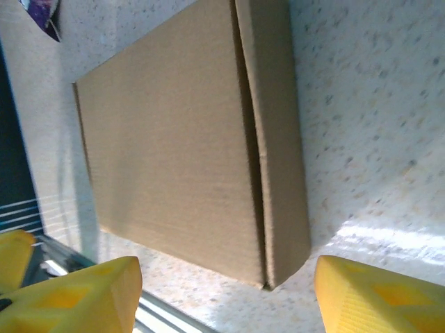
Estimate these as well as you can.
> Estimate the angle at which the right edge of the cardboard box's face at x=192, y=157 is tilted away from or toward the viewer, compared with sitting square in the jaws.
Toward by 43°.
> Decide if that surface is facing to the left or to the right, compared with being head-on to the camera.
Left.
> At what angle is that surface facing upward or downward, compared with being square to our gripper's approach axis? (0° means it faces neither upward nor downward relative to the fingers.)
Up by 12°.
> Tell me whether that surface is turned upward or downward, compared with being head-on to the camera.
Down.
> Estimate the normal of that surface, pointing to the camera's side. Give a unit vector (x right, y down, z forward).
x=-0.68, y=0.18, z=-0.71
